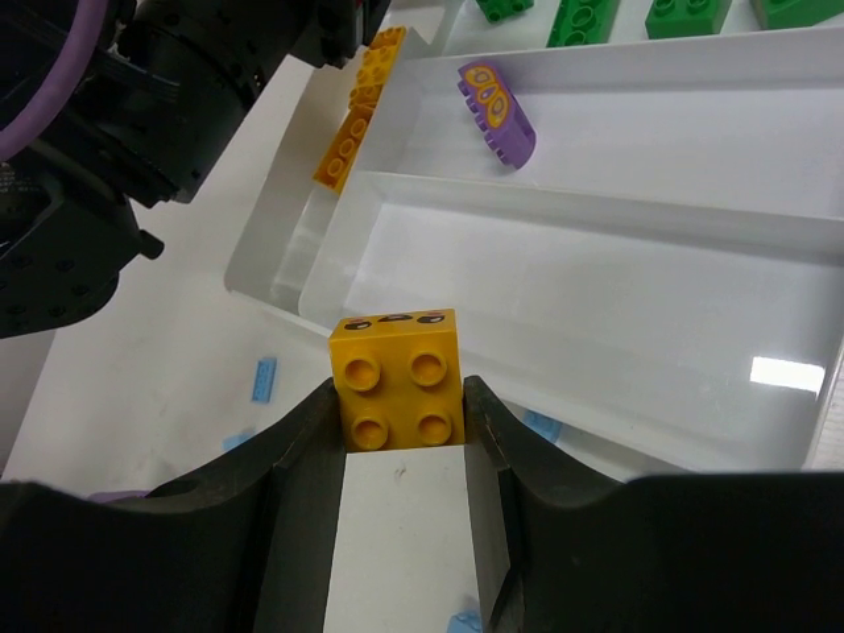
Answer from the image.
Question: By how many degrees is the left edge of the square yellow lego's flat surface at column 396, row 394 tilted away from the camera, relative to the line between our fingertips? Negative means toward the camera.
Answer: 2

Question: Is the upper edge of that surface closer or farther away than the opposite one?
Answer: Closer

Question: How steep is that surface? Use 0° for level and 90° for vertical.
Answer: 43 deg

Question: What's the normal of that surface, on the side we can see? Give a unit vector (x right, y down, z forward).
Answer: [-0.05, 0.23, -0.97]

